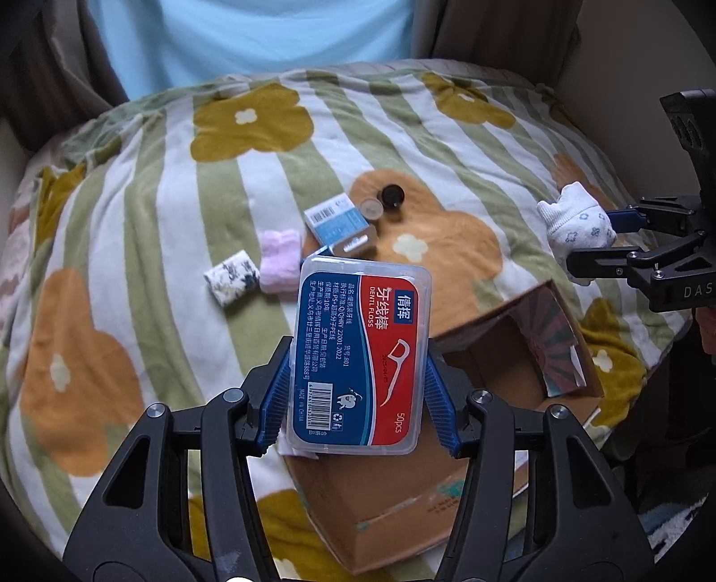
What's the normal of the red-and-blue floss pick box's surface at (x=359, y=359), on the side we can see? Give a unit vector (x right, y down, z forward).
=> x=0.06, y=-0.13, z=-0.99
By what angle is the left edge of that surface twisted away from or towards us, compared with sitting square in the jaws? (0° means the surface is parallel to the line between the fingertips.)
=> Towards by 3°
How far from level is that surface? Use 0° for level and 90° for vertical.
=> 14°
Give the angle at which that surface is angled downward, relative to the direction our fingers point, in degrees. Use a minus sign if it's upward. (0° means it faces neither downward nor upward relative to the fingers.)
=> -26
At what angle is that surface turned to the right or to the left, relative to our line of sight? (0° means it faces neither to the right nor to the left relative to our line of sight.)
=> Right by 4°
